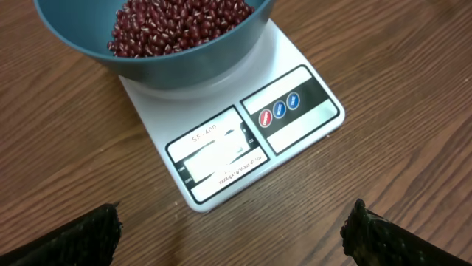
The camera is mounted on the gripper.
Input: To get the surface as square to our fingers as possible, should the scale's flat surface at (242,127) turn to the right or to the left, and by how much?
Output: Turn it right by 1 deg
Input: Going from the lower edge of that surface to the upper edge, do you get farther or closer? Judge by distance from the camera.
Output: Farther
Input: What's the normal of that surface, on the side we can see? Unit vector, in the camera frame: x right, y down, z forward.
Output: [-0.01, -0.26, -0.97]
